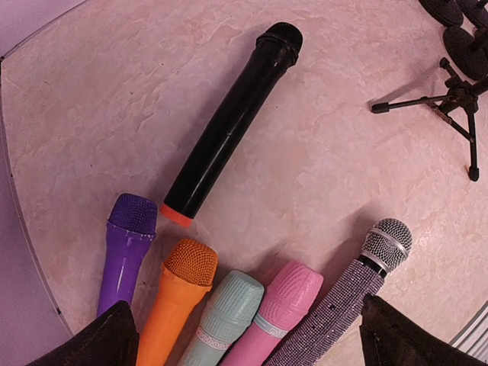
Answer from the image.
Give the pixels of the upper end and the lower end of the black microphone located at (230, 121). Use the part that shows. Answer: (293, 25) and (172, 219)
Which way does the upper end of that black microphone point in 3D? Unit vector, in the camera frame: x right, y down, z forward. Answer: x=0.50, y=-0.86, z=0.09
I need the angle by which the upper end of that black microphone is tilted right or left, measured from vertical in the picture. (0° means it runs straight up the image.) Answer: 32 degrees right.
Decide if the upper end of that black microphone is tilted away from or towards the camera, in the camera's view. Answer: Away.
